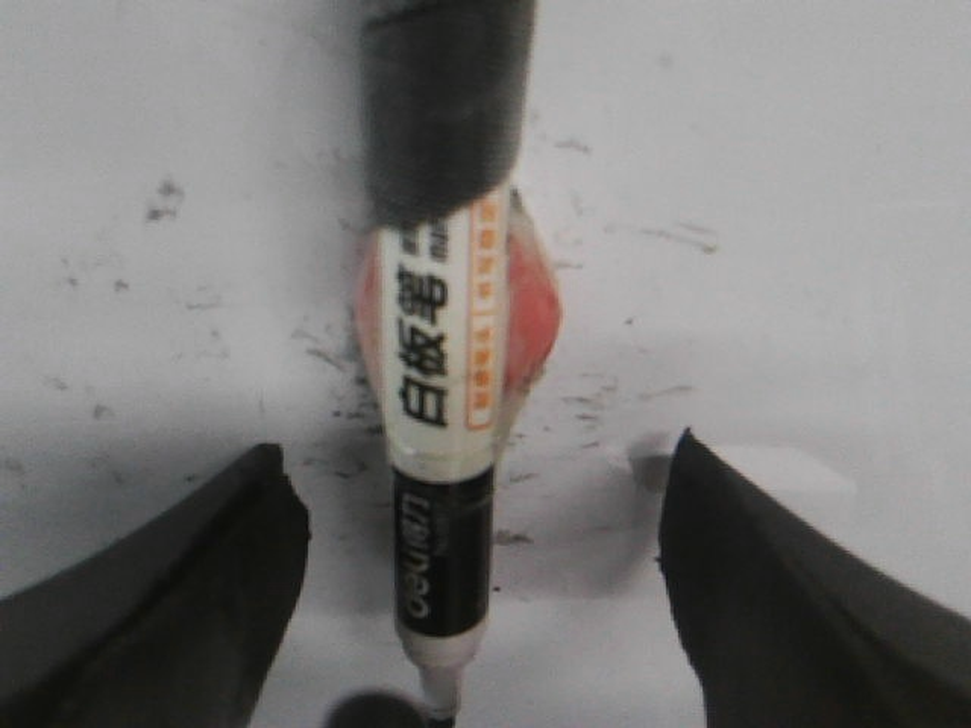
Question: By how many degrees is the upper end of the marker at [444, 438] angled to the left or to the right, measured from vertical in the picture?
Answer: 0°.

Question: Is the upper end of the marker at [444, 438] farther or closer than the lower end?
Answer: Closer.

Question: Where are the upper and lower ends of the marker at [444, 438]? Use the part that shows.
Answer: [445, 182] and [443, 725]

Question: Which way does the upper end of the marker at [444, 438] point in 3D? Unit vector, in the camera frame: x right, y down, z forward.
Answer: (0.03, -0.88, -0.48)

